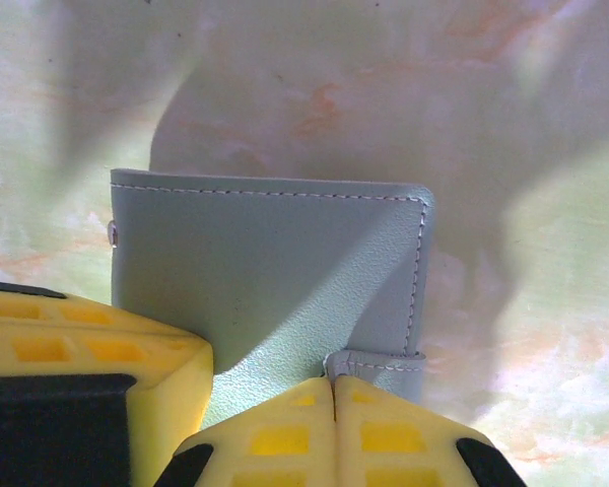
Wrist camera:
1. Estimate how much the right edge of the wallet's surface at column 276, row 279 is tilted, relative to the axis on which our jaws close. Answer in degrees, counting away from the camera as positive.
1
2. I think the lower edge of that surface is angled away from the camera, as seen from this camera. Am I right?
yes
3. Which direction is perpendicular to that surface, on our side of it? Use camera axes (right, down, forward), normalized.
(-0.05, 0.21, -0.98)
